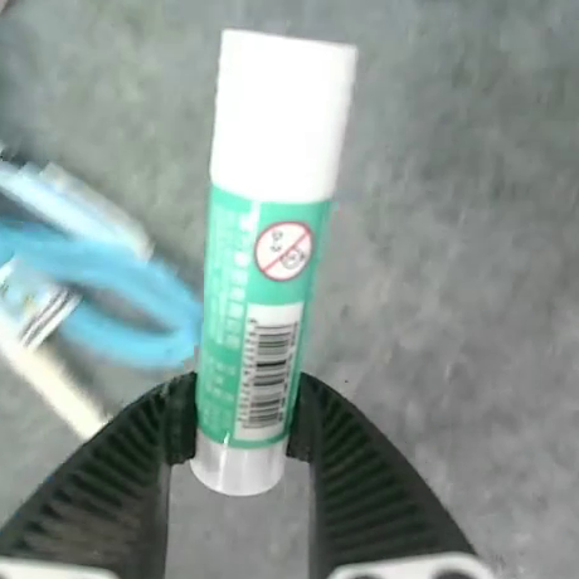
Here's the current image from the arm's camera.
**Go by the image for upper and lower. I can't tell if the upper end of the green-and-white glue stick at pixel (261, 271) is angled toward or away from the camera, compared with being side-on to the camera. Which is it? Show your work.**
Ends: upper (289, 37); lower (234, 494)
Axis, lower to upper (right, down, forward): x=0.13, y=-0.88, z=-0.46
Result: toward the camera

